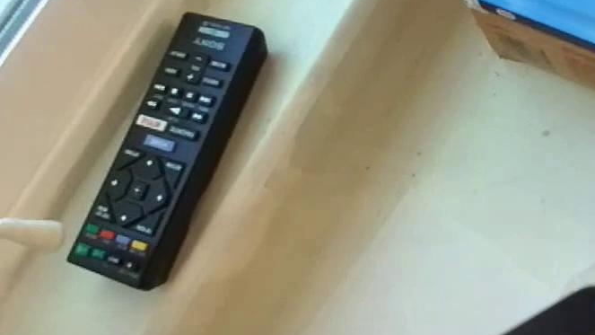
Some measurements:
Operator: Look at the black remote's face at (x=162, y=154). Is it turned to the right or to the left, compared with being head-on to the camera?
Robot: to the left
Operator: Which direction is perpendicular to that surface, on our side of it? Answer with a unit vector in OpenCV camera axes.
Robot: [-0.55, -0.29, -0.79]
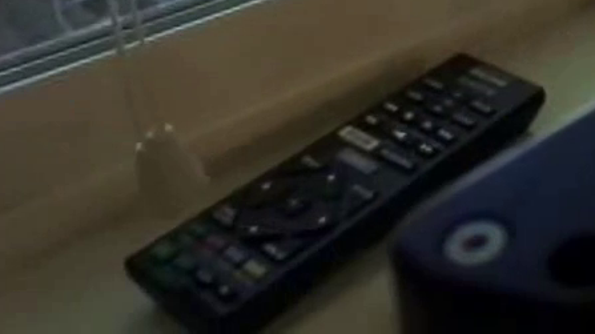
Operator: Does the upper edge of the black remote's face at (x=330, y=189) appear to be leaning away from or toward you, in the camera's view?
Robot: away from me
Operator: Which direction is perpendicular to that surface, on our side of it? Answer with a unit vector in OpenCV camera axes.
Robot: [-0.18, -0.77, -0.62]
